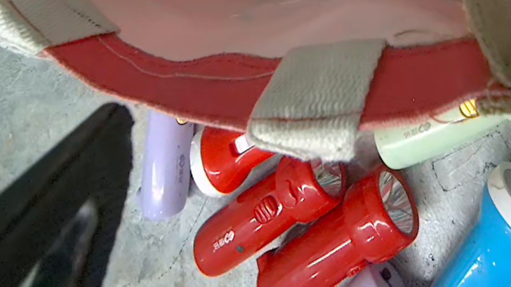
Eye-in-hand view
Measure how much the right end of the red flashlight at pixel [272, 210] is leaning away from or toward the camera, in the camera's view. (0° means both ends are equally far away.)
Toward by 38 degrees.

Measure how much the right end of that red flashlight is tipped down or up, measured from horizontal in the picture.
Up by 32 degrees.

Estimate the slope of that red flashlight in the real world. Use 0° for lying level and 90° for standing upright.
2 degrees.

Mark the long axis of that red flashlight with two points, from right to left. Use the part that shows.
[342, 166] and [195, 259]

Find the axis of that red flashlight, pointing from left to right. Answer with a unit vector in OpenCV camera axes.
[0.71, -0.38, -0.59]

